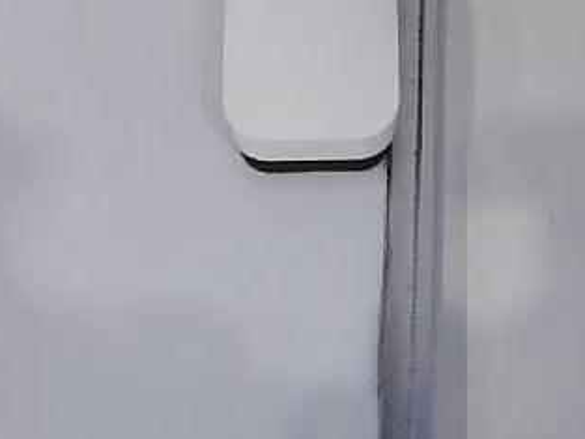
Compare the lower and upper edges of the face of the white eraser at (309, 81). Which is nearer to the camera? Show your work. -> Normal (right, down, forward): x=-0.12, y=-0.54, z=-0.83
Result: Lower.
